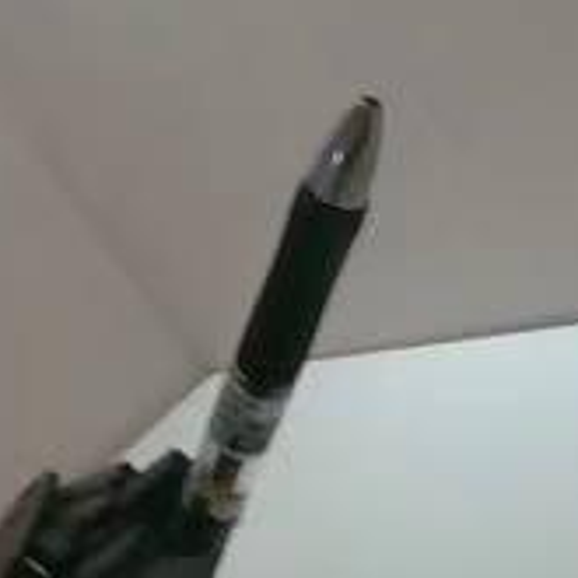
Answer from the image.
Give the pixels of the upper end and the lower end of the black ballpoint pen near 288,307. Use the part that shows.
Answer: 374,100 and 203,517
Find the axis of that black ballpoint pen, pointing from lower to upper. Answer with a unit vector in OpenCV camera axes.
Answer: x=0.31, y=-0.76, z=-0.57
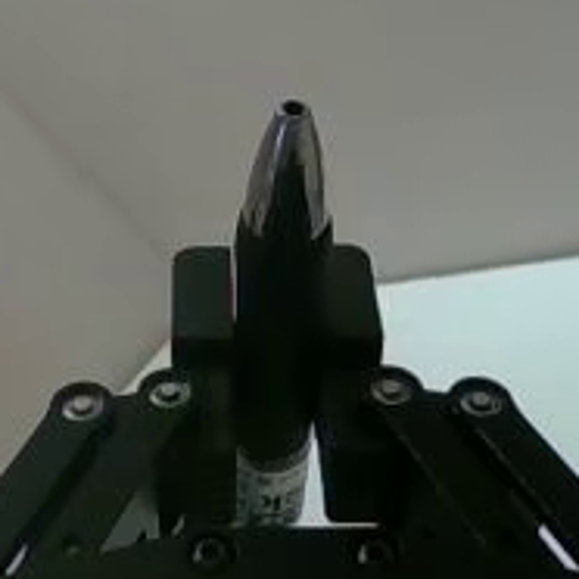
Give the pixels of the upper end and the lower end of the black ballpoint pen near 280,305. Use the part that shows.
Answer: 296,101 and 262,523
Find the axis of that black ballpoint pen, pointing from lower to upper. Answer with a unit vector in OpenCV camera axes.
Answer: x=0.07, y=-0.76, z=-0.65
